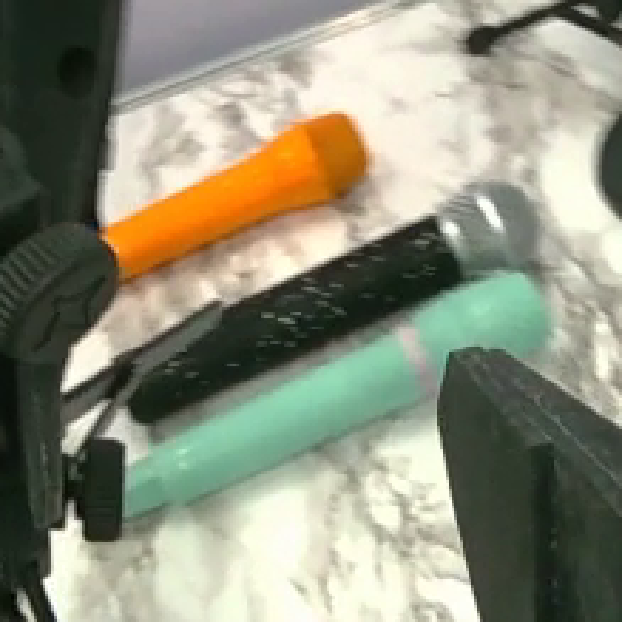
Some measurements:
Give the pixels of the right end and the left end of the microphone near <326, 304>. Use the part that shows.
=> <530, 203> and <125, 403>
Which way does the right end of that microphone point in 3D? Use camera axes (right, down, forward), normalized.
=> (0.90, -0.44, -0.03)
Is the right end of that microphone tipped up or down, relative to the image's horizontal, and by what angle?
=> Up by 26 degrees
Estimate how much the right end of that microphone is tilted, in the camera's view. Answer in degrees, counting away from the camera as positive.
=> -1
